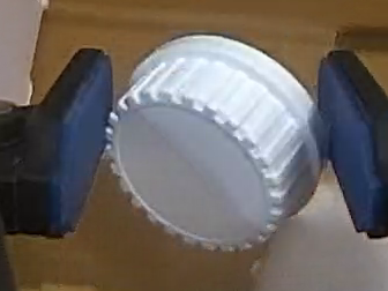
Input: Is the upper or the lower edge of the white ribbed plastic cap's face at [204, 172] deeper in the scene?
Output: lower
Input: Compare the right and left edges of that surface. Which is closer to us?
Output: right
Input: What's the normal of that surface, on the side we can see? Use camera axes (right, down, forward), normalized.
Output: x=-0.37, y=0.56, z=-0.74
